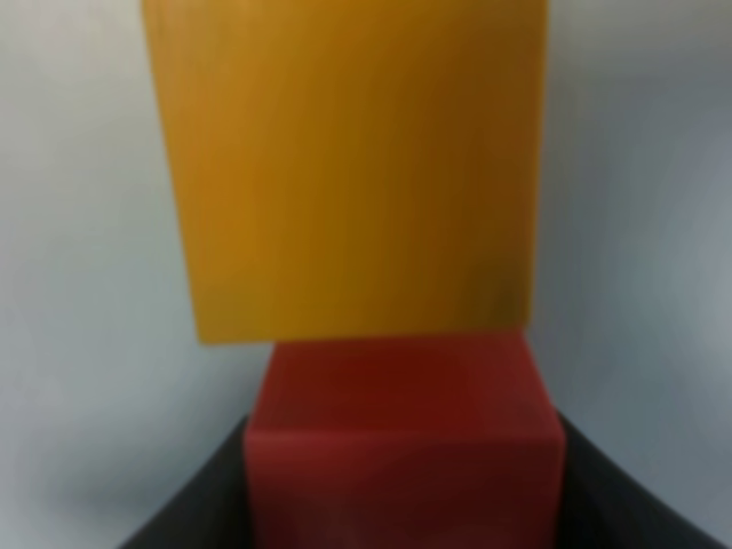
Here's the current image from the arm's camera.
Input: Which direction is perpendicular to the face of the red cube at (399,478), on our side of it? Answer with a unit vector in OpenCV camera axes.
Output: x=-0.03, y=0.32, z=-0.95
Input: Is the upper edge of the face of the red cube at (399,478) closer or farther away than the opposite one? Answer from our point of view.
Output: Closer.
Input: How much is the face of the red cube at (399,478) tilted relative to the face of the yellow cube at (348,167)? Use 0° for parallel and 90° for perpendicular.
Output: 6°.
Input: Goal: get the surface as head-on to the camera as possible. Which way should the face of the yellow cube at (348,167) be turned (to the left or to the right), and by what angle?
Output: Turn it 2° left.
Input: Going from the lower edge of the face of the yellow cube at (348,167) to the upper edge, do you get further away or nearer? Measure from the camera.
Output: Nearer.
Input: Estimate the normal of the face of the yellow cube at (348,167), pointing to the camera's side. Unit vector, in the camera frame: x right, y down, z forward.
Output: x=0.06, y=0.34, z=-0.94
